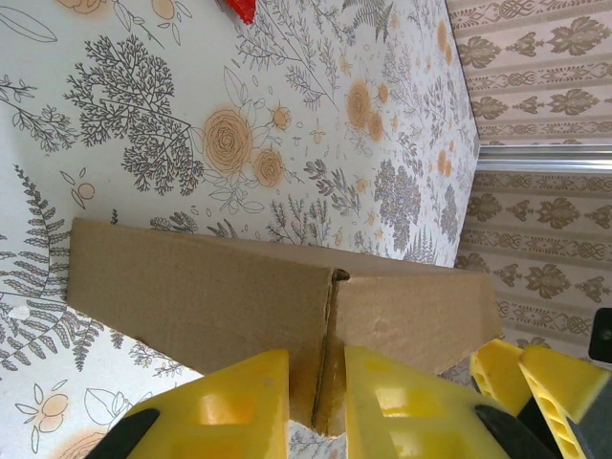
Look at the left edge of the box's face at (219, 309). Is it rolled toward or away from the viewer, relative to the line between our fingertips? Away.
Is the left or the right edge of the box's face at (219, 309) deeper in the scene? Left.
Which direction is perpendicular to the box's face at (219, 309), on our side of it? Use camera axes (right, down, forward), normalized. [-0.58, -0.07, -0.81]
